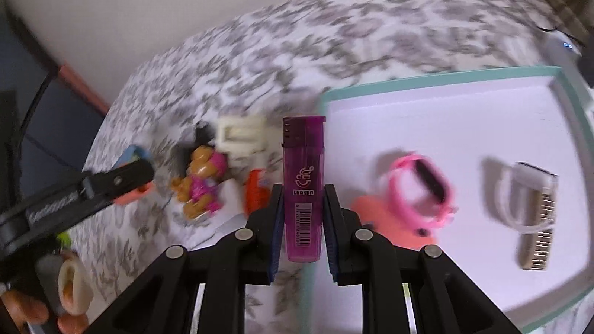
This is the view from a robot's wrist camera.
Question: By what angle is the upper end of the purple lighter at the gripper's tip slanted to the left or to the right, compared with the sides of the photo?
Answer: right by 1 degree

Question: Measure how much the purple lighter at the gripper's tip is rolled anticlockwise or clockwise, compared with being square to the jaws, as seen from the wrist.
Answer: clockwise by 1 degree

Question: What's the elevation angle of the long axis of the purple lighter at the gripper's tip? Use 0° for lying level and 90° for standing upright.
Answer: 34 degrees

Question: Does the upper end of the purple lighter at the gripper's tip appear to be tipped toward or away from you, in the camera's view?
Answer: toward

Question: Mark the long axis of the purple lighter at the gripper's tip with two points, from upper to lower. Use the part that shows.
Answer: (304, 116) and (301, 262)

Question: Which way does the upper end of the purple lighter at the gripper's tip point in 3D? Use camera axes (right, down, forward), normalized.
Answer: [0.01, -0.97, -0.23]

